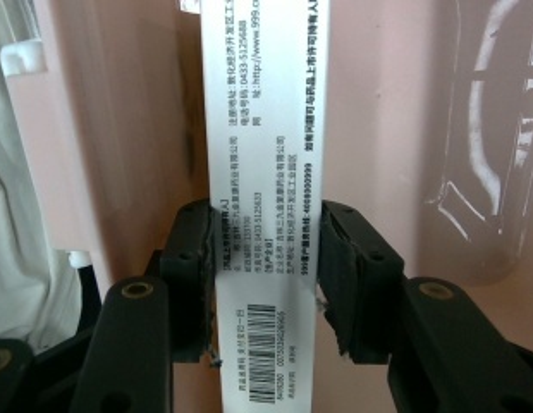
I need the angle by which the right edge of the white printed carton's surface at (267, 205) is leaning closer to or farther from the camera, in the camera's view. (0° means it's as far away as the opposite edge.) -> 1 degree closer
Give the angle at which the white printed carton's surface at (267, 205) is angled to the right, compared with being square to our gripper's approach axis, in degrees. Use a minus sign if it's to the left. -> -6
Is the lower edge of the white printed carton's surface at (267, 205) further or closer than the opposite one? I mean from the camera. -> further
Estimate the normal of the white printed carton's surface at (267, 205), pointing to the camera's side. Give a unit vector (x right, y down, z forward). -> (-0.02, 0.30, -0.95)
